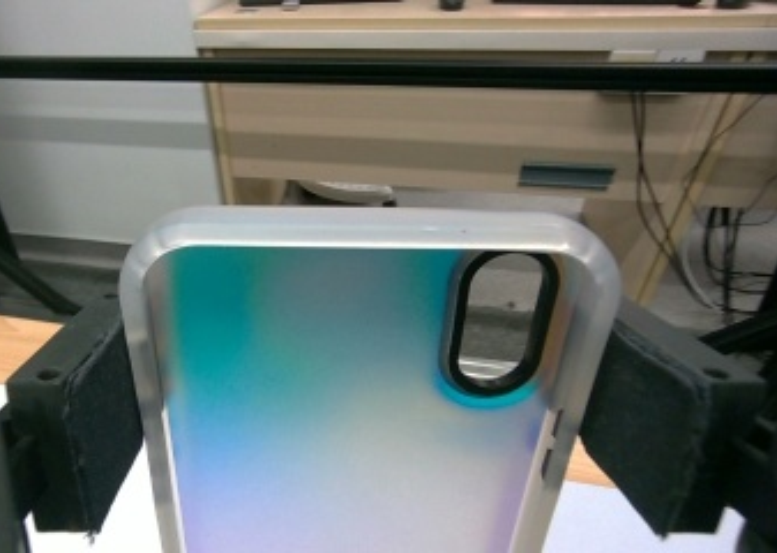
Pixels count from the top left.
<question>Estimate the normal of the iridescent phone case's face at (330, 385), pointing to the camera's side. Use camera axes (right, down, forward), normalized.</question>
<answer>(0.19, 0.41, -0.89)</answer>
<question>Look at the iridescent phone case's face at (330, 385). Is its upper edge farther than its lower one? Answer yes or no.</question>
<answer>no</answer>
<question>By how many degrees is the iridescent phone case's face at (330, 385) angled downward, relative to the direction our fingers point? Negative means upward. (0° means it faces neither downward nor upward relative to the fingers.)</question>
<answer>6</answer>
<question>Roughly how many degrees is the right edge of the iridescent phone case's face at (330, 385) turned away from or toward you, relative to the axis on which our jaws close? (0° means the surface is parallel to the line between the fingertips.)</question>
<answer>2 degrees away</answer>
